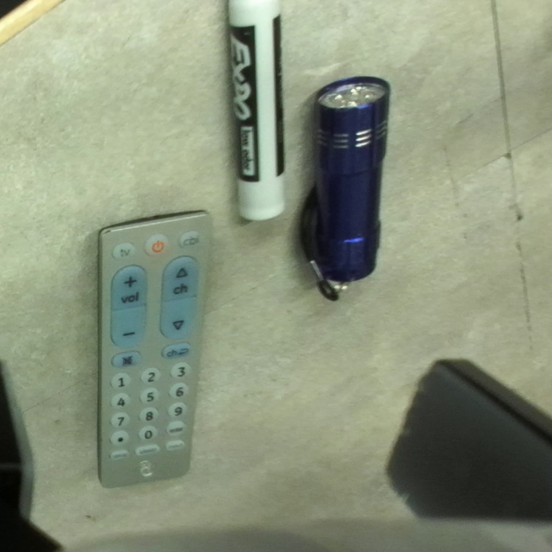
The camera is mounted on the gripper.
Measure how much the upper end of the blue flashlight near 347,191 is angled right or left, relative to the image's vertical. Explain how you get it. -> Ends: upper 358,76; lower 336,299
Result: Right by 6°
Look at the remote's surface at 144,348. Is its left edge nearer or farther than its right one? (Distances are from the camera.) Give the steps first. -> Normal (right, down, forward): (0.47, 0.45, -0.75)
Result: Nearer
